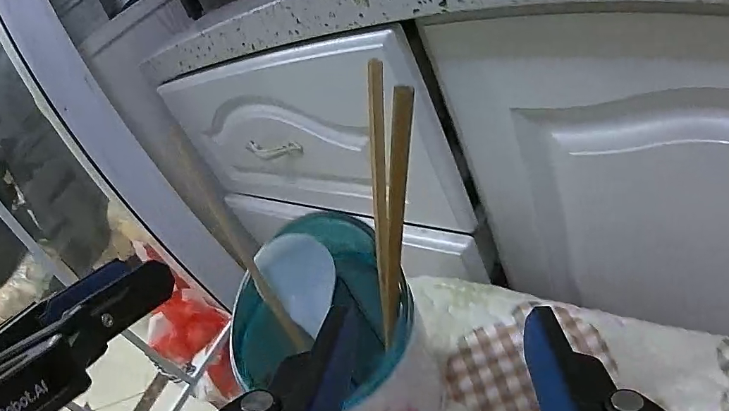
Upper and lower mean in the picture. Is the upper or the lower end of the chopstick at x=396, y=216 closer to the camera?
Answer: upper
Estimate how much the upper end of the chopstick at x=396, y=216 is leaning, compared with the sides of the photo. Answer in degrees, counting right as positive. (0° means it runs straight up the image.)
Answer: 3
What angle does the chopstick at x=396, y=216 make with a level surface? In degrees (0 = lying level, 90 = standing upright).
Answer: 65°
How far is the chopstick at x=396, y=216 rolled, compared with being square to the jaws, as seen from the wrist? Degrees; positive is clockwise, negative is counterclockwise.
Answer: 6
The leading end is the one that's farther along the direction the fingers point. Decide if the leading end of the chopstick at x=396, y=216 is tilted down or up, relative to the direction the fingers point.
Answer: down
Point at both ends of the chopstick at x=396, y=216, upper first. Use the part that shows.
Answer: x=404, y=85 and x=389, y=347
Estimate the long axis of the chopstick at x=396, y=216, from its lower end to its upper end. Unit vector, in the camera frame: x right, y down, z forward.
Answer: (0.01, -0.83, -0.56)
